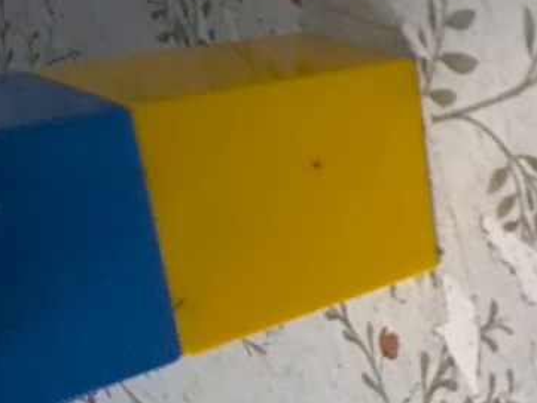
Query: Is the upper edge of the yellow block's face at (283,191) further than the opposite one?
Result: no
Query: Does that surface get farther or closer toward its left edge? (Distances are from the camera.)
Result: closer
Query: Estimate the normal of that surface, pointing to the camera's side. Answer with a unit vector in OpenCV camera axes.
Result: (0.44, 0.23, -0.87)
